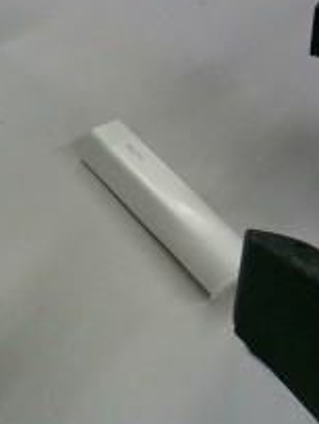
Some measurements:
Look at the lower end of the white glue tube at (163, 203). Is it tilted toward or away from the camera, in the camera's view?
toward
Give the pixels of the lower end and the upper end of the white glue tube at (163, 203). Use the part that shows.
(238, 279) and (93, 131)
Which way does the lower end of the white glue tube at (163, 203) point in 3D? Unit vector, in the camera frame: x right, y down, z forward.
(0.66, 0.71, -0.27)
